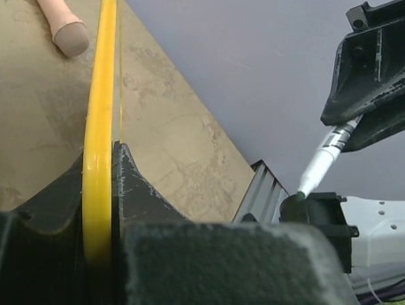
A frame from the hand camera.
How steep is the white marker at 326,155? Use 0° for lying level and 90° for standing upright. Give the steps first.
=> Ends: lower 298,196; upper 355,113
Axis, upper to lower (right, down, forward): (-0.59, 0.58, -0.56)
Up: (0.75, -0.48, -0.46)
Result: 28 degrees
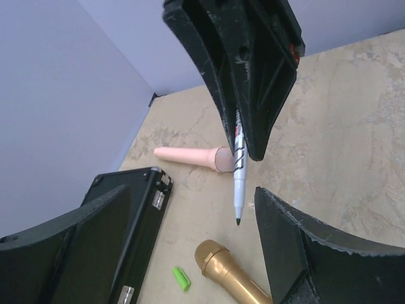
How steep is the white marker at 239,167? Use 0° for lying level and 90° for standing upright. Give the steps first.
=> Ends: lower 239,225; upper 239,110
Axis, upper to lower (right, down, forward): (-0.01, 1.00, -0.08)
Up: (-0.49, -0.58, -0.65)
Result: 31 degrees
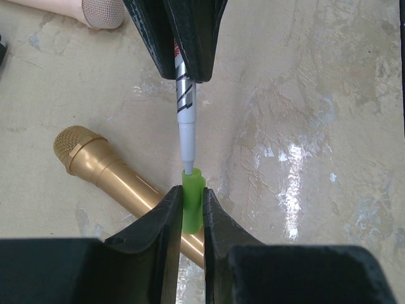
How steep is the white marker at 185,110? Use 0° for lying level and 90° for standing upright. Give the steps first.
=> Ends: upper 180,41; lower 191,174
Axis, lower to upper (right, down, forward): (-0.06, -0.94, -0.32)
Up: (-0.10, -0.23, -0.97)
Result: 32 degrees
